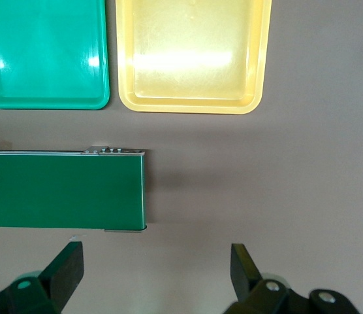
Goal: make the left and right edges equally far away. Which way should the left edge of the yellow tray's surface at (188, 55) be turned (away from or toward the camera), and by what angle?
Turn it away from the camera by 1°
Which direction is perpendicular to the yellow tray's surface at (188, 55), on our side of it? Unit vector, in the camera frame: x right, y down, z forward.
(-0.01, 0.26, -0.97)
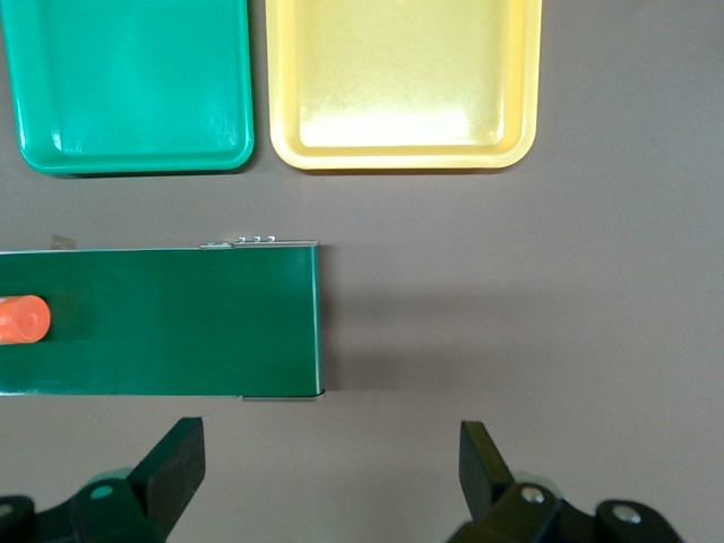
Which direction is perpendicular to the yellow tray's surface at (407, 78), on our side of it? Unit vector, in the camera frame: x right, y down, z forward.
(-0.05, 0.15, -0.99)
